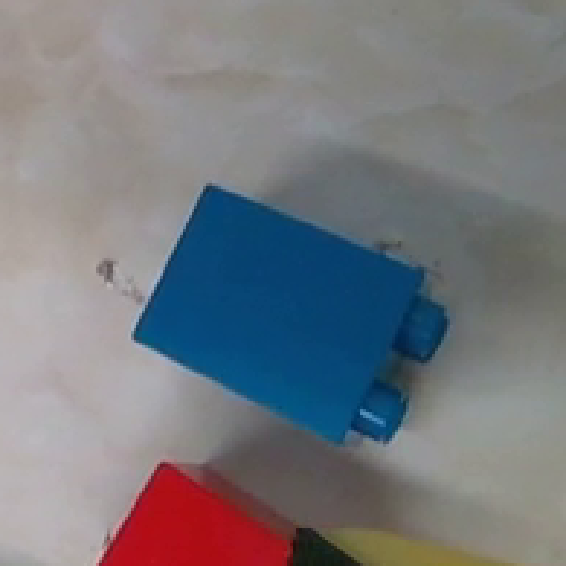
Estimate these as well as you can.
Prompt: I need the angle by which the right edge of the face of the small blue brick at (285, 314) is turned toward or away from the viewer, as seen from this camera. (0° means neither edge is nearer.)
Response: 8 deg toward

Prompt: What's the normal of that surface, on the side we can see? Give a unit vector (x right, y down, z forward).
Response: (-0.14, -0.14, -0.98)

